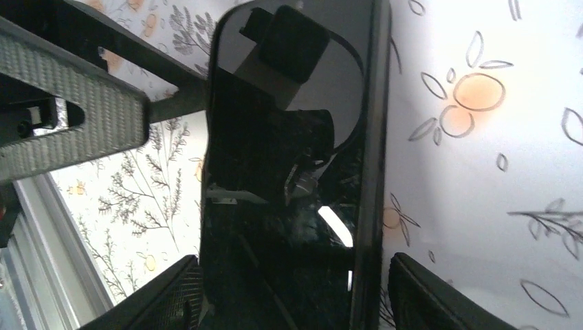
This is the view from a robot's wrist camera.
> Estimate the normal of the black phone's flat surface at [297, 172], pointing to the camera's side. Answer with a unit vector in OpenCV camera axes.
[-0.34, -0.04, -0.94]
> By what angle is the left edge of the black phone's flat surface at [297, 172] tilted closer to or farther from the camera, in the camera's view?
Farther by 19 degrees
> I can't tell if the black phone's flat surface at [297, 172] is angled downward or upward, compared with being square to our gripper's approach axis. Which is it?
Up
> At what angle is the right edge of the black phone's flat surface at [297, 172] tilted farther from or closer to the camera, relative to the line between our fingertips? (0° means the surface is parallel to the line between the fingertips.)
Closer by 18 degrees
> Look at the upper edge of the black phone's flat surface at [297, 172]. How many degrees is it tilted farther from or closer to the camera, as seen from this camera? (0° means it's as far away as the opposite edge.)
Farther by 1 degree
